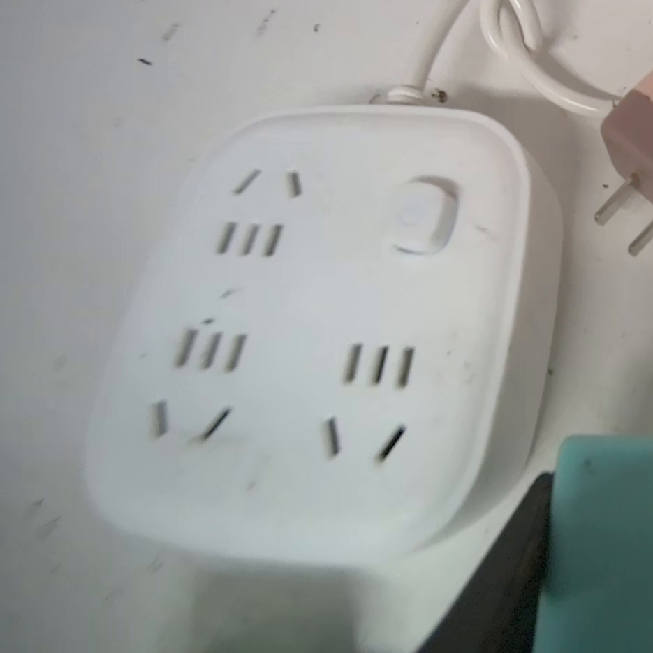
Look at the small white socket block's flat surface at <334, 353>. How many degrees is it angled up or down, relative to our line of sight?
Up by 10 degrees.
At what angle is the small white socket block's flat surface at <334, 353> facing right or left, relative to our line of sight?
Left by 40 degrees.
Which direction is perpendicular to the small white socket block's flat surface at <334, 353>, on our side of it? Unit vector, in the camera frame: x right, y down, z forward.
x=-0.64, y=-0.17, z=-0.75
